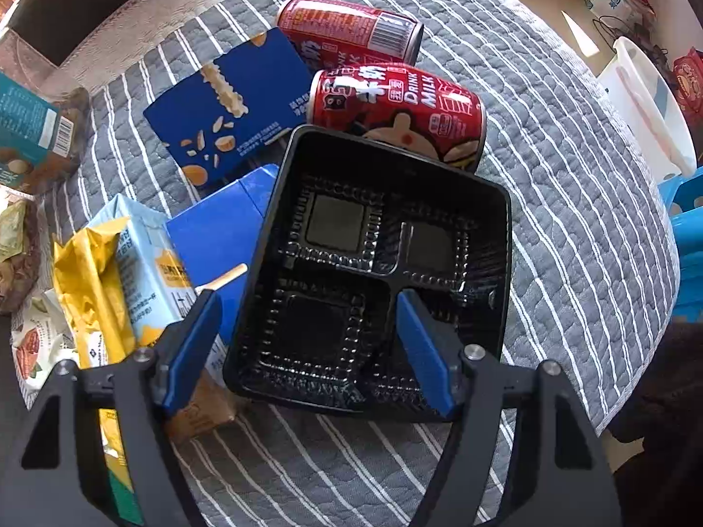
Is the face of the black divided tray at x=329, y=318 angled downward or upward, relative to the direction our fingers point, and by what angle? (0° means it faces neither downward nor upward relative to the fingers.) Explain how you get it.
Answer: Normal (right, down, forward): x=0.22, y=-0.13, z=-0.97
Fingers: x=-0.15, y=-0.40, z=0.90
Result: 31 degrees up
